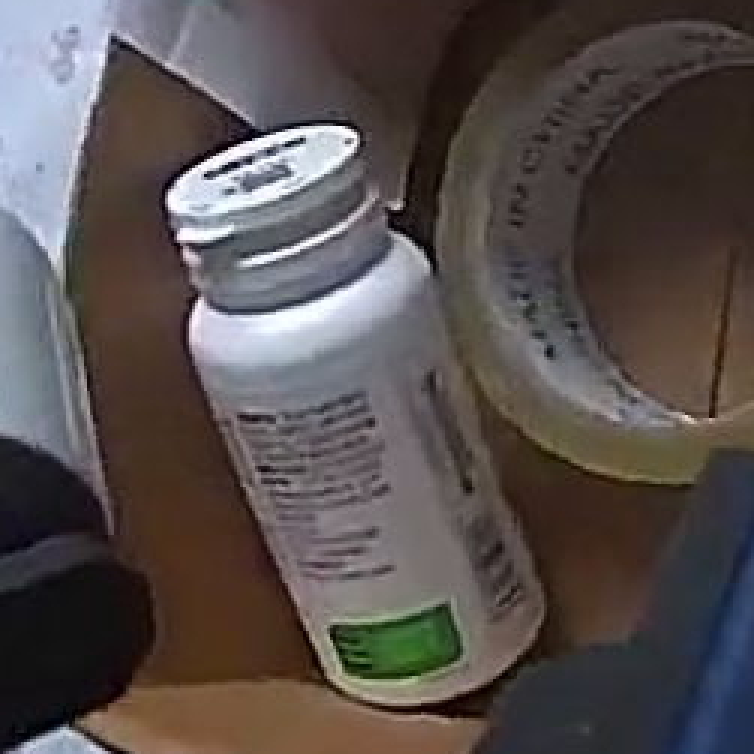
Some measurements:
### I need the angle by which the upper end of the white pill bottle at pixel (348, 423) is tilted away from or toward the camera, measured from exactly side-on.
Toward by 19 deg

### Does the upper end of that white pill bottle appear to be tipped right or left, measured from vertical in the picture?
Left

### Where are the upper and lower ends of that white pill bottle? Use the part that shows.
(258, 134) and (454, 706)

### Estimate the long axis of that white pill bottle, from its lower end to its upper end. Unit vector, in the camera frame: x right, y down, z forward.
x=-0.30, y=-0.91, z=-0.30

